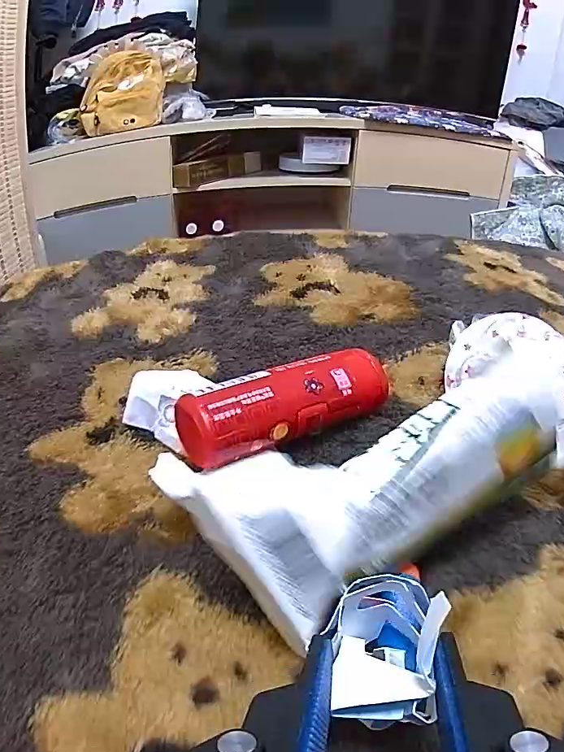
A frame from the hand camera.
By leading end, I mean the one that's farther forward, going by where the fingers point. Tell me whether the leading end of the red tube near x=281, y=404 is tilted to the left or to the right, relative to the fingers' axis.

Right

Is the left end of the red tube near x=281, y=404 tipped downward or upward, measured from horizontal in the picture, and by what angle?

18° down

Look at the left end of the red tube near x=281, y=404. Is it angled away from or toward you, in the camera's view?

Toward

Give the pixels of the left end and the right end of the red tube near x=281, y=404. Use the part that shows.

x=176, y=442 and x=387, y=372

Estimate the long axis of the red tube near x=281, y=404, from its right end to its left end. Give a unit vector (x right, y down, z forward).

x=-0.83, y=0.23, z=-0.51

